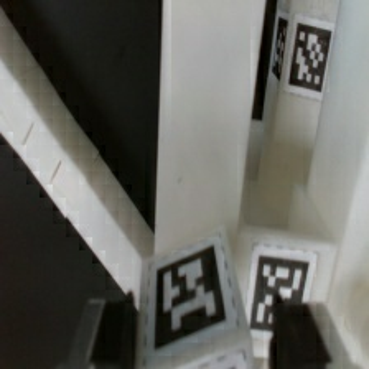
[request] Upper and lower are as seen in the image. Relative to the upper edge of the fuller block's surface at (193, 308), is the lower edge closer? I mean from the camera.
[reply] Yes.
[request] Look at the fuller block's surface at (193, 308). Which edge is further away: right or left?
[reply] Left.
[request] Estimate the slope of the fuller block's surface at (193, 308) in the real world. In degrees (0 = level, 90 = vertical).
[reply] 86°.
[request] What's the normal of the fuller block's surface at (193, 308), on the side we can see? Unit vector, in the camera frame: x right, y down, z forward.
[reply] [-0.25, -0.86, -0.44]
